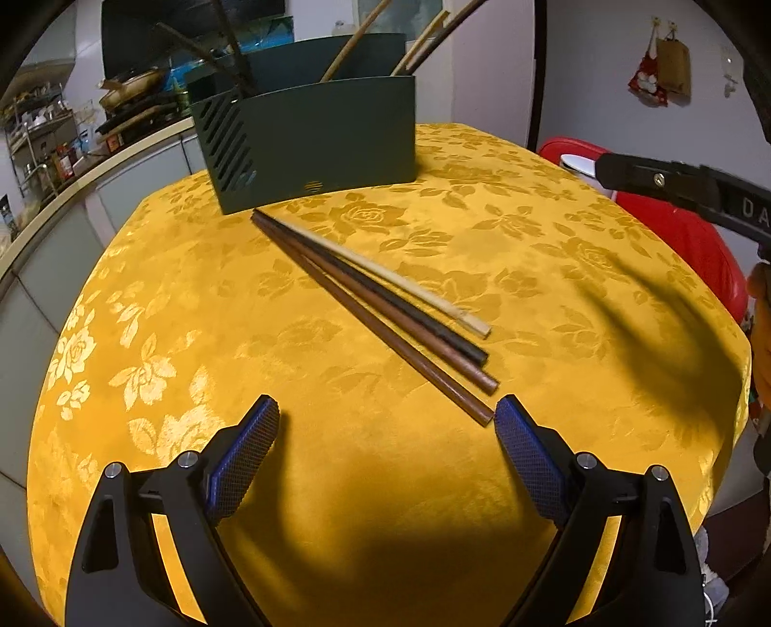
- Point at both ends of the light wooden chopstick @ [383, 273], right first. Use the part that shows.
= [489, 332] and [275, 218]
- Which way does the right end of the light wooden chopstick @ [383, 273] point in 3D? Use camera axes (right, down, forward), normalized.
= x=0.75, y=0.47, z=-0.47
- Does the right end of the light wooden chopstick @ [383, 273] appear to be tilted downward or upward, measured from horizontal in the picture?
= Down.
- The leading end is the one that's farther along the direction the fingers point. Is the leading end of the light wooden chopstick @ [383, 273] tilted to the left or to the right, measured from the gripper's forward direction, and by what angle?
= Left by 52°.
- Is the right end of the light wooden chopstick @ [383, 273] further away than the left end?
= Nope.
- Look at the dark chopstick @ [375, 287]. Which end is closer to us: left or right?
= Right.
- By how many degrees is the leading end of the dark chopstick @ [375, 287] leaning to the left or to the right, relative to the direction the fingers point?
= Left by 48°.
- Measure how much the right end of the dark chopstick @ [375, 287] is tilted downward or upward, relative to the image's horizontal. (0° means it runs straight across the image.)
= Down by 33°.
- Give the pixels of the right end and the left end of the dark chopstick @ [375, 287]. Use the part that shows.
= [486, 361] and [263, 215]
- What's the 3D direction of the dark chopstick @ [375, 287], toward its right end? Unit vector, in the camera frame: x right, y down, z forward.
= x=0.70, y=0.50, z=-0.52
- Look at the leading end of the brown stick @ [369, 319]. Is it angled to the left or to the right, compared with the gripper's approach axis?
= Left.
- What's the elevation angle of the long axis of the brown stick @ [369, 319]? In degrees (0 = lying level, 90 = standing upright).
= 0°.
